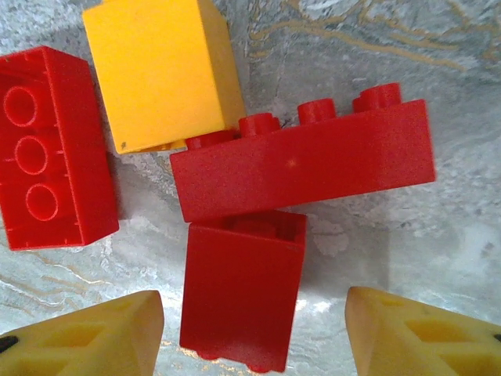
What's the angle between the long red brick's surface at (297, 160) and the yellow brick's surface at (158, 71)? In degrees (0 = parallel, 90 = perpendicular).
1°
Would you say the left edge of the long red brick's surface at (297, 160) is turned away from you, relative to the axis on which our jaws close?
yes
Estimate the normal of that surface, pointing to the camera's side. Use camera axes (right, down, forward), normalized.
(-0.19, 0.16, -0.97)
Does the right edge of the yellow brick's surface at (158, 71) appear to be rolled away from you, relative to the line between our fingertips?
no
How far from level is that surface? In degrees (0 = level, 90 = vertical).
0°
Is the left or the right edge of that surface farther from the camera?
left
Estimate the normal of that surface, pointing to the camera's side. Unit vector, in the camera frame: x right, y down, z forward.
(-0.20, 0.14, -0.97)
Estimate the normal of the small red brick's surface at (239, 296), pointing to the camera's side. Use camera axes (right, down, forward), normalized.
(-0.19, 0.13, -0.97)
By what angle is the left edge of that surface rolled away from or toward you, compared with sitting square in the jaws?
11° away
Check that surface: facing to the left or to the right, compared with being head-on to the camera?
left
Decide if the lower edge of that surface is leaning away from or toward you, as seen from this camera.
away
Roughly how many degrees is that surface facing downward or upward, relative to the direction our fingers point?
18° up
